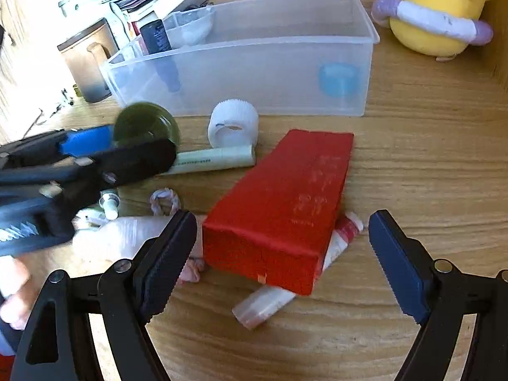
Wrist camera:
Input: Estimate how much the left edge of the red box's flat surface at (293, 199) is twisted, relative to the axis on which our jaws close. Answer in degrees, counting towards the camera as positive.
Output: 0
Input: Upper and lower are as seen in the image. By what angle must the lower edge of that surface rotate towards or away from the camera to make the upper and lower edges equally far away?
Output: turn it away from the camera by 53 deg
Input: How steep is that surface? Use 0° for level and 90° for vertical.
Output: 21 deg
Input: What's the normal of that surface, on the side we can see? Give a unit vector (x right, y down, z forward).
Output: [-0.05, -0.81, -0.58]
